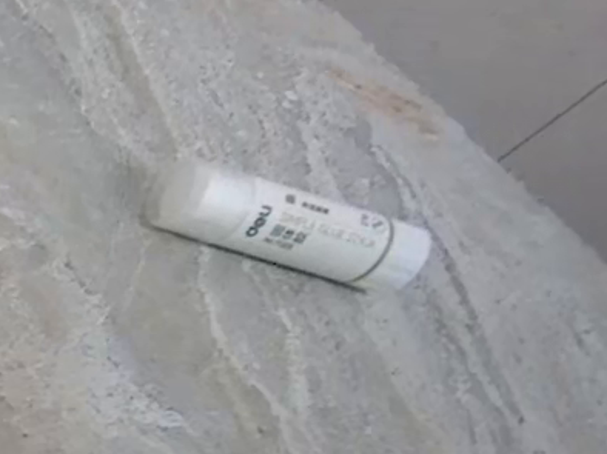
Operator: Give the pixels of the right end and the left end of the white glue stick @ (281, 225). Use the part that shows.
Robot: (421, 268) and (156, 186)
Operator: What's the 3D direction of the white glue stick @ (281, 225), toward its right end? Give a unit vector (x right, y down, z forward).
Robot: [0.75, 0.34, 0.56]
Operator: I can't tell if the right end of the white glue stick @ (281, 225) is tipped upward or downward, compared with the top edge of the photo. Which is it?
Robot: Down.
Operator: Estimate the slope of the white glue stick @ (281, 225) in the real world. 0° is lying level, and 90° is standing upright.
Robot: 1°.
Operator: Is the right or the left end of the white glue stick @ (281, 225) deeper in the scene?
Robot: Right.
